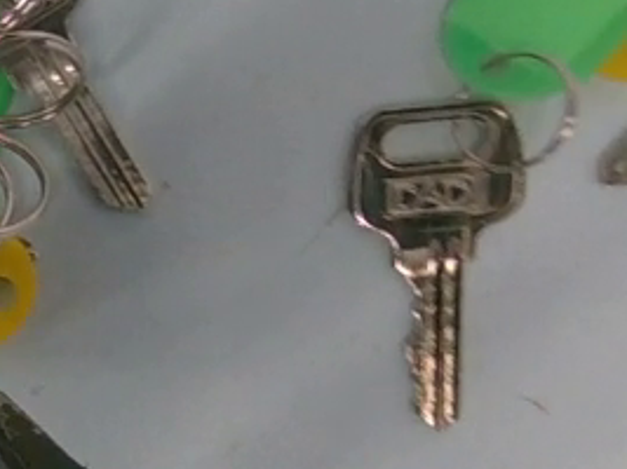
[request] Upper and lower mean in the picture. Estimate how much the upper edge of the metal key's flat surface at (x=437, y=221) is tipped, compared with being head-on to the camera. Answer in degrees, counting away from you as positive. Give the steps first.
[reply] Normal (right, down, forward): x=0.27, y=0.09, z=-0.96
Result: -5
